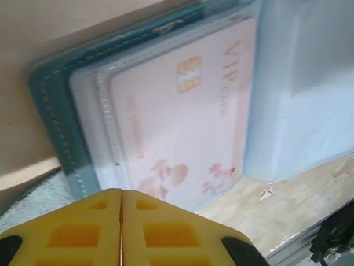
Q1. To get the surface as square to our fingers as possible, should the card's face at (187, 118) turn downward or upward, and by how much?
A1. turn it 5° up

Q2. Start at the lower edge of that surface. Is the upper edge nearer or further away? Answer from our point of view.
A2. nearer

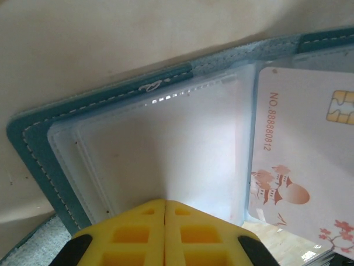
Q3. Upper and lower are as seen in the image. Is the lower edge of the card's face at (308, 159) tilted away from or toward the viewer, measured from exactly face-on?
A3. away

